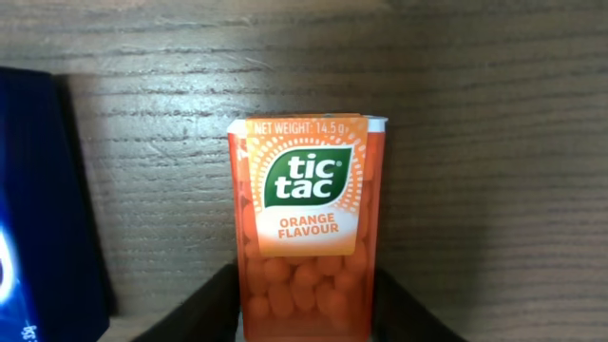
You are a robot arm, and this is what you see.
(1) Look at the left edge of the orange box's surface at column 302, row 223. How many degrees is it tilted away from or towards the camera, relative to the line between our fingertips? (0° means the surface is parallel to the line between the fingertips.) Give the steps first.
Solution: Normal (right, down, forward): [0.03, 0.20, -0.98]
Line between the fingertips: [1.00, 0.01, -0.04]
Result: 4 degrees towards
